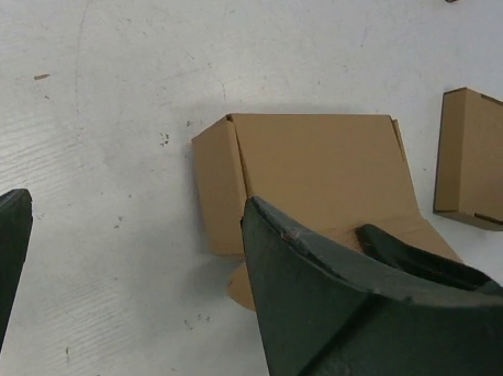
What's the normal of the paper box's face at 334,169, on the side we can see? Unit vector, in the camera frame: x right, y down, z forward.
(0.59, -0.26, -0.77)
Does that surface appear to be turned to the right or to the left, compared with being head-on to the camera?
To the right
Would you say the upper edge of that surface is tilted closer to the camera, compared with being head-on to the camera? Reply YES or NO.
NO
